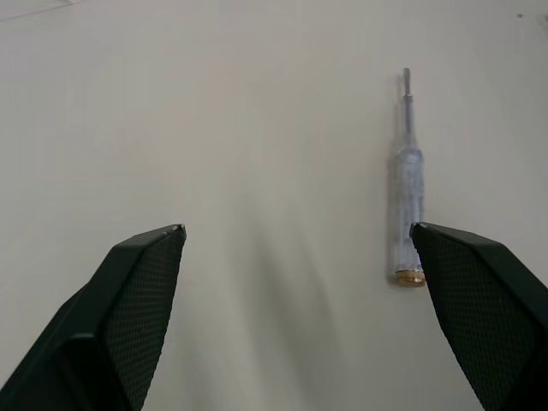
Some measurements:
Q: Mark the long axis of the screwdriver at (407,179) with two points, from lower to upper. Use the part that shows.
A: (402,286) and (411,68)
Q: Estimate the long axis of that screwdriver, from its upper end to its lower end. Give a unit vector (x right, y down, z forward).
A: (-0.17, 0.92, -0.34)
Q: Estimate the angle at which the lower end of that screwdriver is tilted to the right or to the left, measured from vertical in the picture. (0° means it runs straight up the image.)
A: left by 2°
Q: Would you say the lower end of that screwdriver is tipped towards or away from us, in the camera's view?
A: towards
